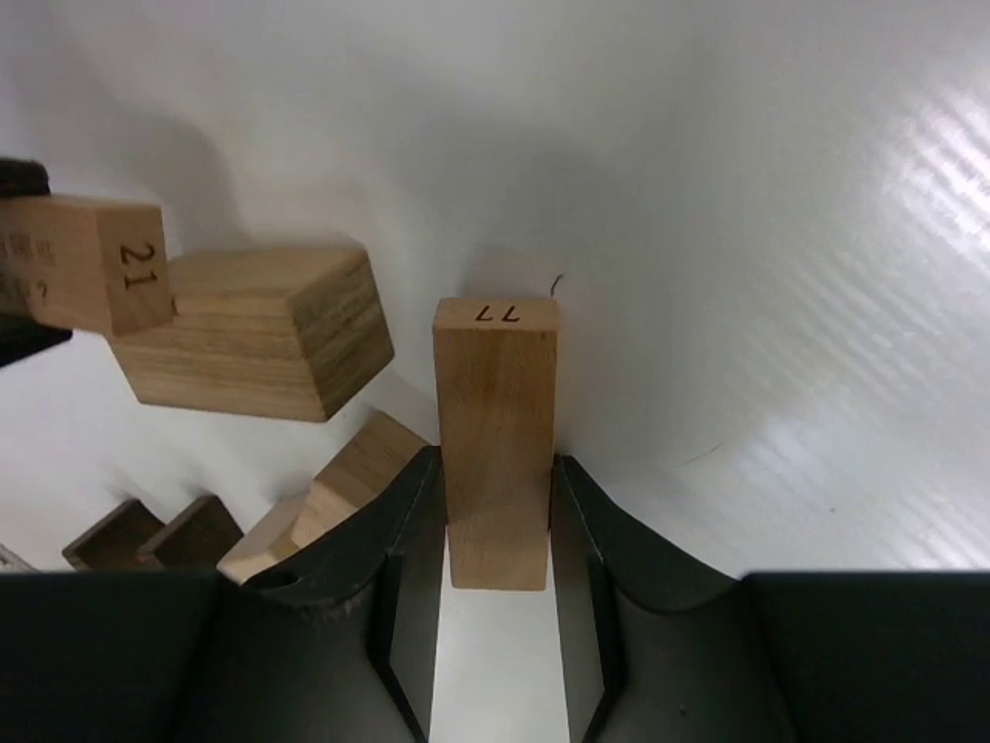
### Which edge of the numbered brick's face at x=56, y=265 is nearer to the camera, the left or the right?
The right edge.

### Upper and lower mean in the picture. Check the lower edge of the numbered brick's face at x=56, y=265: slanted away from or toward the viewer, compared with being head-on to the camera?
Away from the viewer.

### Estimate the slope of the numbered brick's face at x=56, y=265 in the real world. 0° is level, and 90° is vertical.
15°.

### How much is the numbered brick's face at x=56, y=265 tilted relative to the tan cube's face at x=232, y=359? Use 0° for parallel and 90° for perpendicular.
15°.

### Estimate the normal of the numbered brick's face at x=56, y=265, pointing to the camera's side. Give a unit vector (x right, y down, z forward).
(-0.31, 0.28, -0.91)

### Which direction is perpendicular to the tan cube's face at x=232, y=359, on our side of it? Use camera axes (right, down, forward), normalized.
(-0.36, 0.50, -0.79)

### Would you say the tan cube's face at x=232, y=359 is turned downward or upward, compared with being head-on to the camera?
Downward.

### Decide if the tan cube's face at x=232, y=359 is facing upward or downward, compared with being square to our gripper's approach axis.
Upward.

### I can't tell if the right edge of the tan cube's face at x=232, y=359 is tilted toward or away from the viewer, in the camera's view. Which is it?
Toward the viewer.

